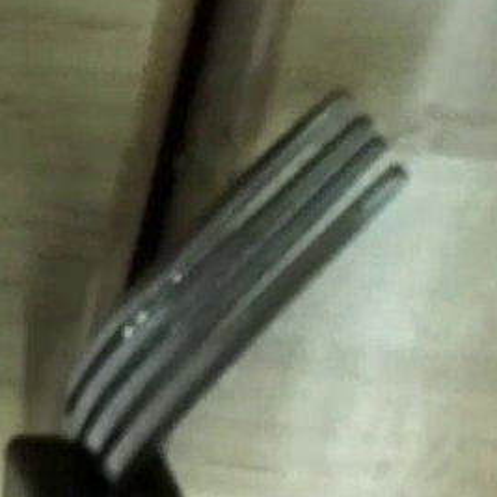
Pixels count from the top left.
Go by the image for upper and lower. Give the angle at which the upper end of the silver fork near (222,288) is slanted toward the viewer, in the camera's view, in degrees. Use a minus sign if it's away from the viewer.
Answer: -3
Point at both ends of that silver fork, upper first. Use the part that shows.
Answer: (374,116) and (80,448)
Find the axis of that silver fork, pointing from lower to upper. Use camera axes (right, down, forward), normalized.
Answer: (0.65, -0.76, 0.09)
